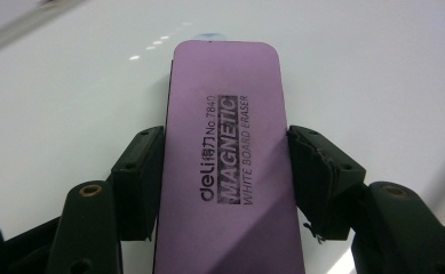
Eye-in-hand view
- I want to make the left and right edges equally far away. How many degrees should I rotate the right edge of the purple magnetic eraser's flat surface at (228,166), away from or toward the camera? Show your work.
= Normal (right, down, forward): x=0.09, y=-0.40, z=-0.91
Result: Turn it toward the camera by 6°
